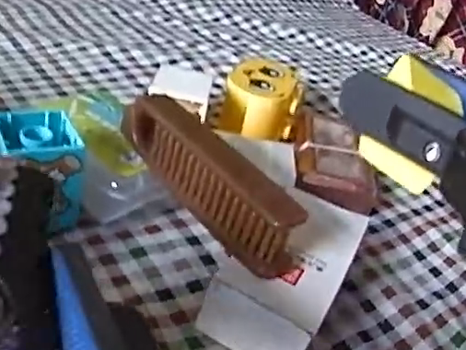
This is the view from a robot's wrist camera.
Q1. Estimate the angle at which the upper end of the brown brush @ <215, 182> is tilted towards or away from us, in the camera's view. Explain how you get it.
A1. Ends: upper <132, 102>; lower <294, 265>
Axis, lower to upper (right, down, forward): [-0.62, -0.56, 0.55]
Result: 36° away.

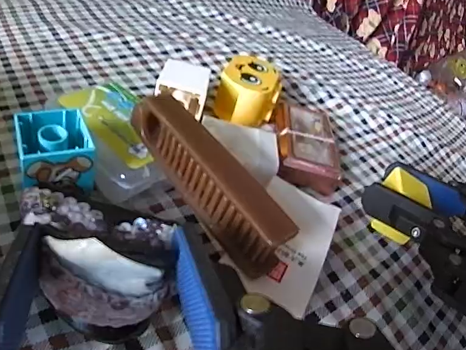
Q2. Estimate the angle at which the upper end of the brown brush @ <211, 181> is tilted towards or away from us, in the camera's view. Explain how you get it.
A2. Ends: upper <141, 100>; lower <278, 263>
Axis, lower to upper (right, down, forward): [-0.61, -0.67, 0.41]
Result: 28° away.

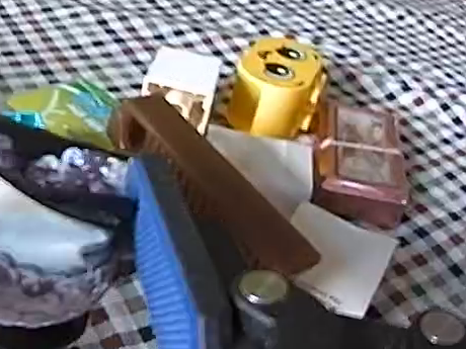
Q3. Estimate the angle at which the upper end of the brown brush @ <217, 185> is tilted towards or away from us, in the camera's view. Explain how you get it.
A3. Ends: upper <127, 96>; lower <306, 275>
Axis, lower to upper (right, down, forward): [-0.60, -0.57, 0.56]
Result: 36° away.

